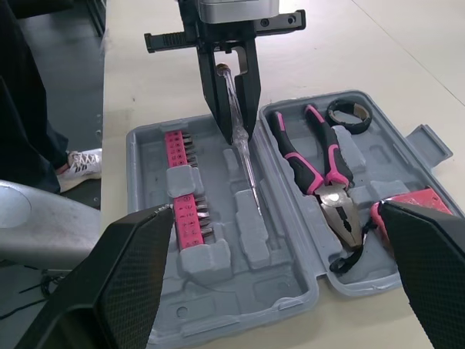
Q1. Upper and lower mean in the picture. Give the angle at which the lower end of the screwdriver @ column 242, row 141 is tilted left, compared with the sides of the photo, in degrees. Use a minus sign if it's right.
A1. -13

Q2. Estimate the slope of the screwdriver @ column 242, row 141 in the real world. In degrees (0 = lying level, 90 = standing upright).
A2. 37 degrees

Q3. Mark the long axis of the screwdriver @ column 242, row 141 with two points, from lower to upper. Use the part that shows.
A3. column 258, row 214 and column 223, row 62

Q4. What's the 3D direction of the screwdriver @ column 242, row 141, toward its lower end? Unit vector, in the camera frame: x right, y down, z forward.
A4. [0.22, 0.97, -0.06]

